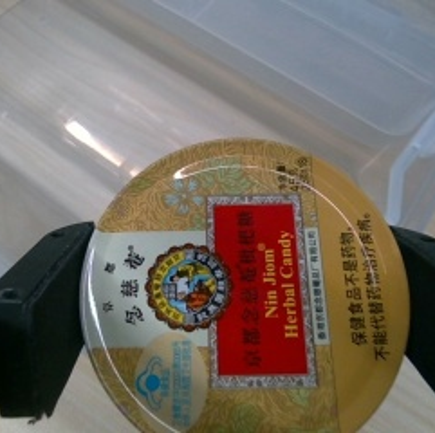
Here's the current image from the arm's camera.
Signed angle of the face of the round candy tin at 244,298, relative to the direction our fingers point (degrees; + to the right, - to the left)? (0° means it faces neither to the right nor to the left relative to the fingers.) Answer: -1
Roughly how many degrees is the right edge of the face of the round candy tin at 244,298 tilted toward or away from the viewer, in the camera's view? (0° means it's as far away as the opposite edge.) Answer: away by 7°
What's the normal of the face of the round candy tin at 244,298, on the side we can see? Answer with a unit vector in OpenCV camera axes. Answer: (0.05, -0.25, -0.97)
